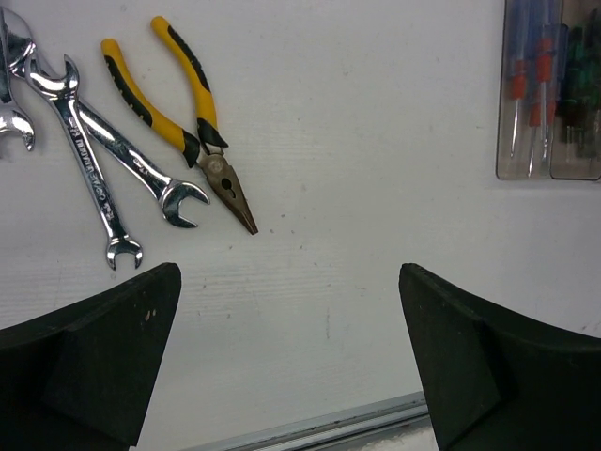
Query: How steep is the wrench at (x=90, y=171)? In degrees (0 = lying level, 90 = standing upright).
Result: 2 deg.
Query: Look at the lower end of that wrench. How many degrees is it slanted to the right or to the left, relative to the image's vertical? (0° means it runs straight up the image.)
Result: 22 deg right.
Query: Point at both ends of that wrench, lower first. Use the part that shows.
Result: (x=130, y=270) and (x=43, y=54)
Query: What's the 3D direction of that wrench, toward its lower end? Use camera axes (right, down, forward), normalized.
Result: x=0.26, y=0.94, z=0.22
